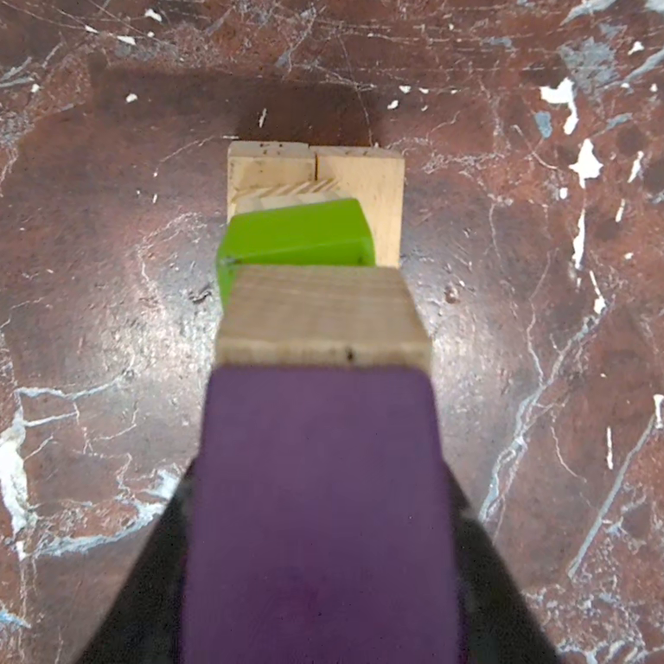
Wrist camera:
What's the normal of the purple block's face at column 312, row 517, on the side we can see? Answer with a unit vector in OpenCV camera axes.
x=0.03, y=-0.35, z=-0.94
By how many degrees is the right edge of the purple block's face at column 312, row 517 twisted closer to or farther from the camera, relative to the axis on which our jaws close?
1 degree closer to the camera
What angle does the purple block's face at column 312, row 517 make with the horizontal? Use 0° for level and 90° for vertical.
46 degrees
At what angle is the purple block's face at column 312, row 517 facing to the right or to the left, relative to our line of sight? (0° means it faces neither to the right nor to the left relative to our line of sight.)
0 degrees
